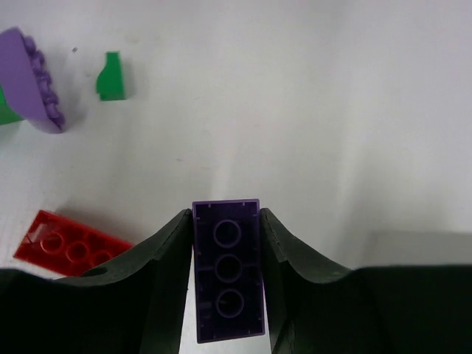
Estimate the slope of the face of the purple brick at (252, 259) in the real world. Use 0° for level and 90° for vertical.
9°
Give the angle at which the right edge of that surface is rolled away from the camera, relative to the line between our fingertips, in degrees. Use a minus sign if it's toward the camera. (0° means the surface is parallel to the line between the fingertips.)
7
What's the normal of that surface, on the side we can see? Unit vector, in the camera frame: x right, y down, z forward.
x=0.10, y=-0.13, z=-0.99
